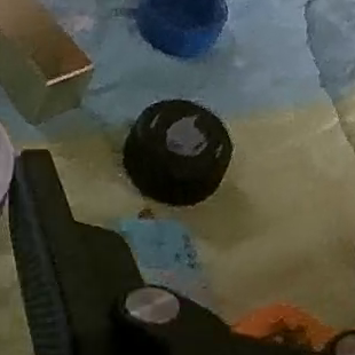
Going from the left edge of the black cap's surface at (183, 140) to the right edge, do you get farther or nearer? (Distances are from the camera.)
Farther.
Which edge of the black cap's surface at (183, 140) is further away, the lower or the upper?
The upper edge.
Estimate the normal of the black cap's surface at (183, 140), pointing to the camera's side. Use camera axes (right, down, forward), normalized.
x=0.31, y=-0.54, z=-0.78
